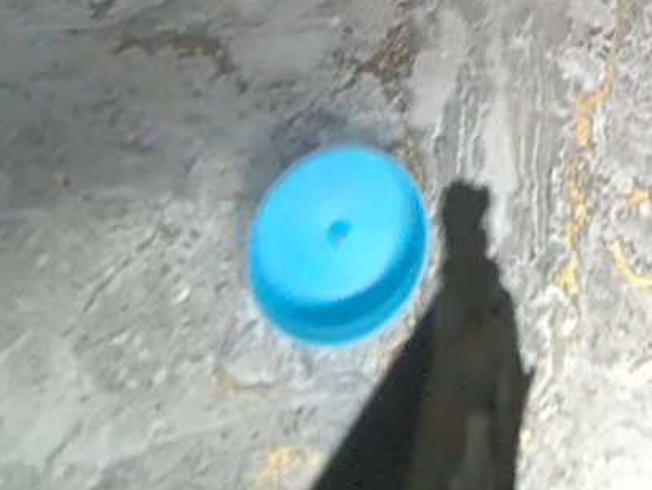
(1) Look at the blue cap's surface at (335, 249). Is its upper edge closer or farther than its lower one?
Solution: closer
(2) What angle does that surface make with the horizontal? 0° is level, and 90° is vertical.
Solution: 1°
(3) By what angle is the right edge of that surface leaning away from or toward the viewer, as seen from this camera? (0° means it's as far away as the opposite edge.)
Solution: 1° toward
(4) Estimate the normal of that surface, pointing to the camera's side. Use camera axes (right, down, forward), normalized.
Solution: (-0.03, 0.22, -0.98)
